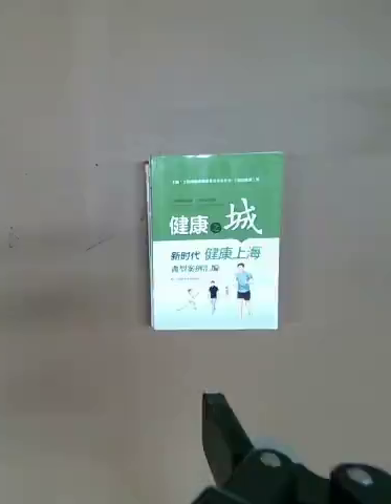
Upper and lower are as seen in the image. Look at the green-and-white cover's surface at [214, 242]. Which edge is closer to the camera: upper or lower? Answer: The upper edge
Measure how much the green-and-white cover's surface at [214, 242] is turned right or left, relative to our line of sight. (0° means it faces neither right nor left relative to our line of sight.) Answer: 12° right
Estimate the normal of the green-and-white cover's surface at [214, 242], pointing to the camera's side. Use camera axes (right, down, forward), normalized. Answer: [0.16, 0.16, -0.97]
